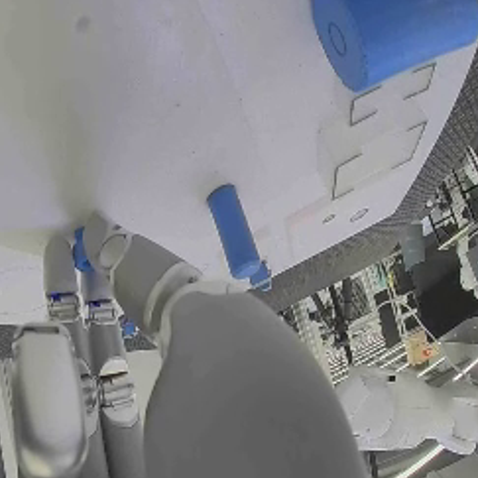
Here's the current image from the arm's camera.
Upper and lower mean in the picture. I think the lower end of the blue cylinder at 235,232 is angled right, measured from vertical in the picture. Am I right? Yes.
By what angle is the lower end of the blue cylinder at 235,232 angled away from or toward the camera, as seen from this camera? Toward by 26 degrees.
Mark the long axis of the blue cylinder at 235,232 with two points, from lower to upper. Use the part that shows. 249,277 and 219,187
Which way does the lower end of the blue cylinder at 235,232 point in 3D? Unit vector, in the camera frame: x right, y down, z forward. [0.35, 0.84, -0.41]
